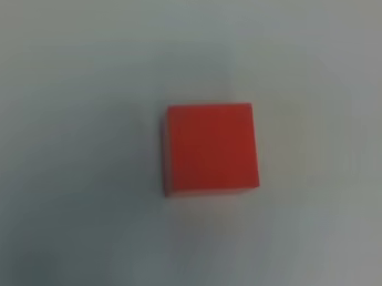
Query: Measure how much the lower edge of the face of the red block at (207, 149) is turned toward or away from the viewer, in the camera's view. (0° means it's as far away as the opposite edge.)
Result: 14 degrees toward
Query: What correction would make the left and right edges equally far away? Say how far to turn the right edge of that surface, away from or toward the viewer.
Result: turn it 9 degrees toward the viewer
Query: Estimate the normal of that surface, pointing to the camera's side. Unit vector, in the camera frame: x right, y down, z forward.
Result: [0.13, -0.24, -0.96]
